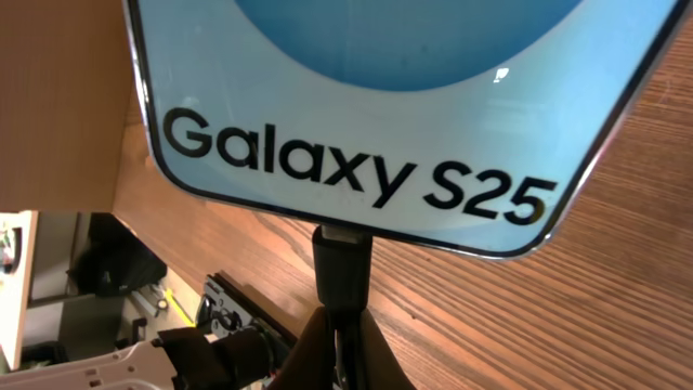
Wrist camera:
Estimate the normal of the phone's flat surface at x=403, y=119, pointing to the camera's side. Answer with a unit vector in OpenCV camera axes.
(-0.14, 0.47, -0.87)

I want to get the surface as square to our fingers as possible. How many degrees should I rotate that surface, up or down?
Turn it 4° up.

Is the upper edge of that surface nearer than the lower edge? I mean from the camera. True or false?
True.

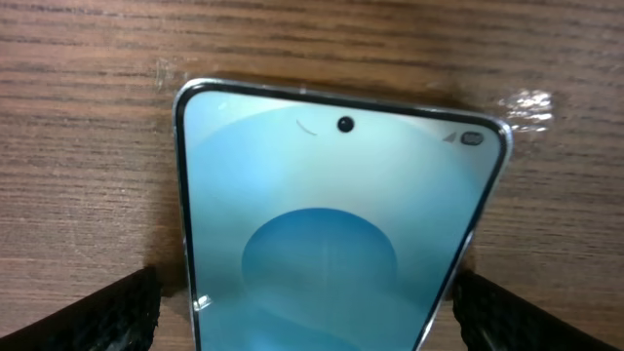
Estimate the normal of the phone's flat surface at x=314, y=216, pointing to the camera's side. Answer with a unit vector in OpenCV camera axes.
(0.01, 0.45, -0.89)

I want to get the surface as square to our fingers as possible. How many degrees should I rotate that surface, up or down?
Turn it 1° up.

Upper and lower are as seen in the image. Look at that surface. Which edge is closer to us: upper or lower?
Upper.

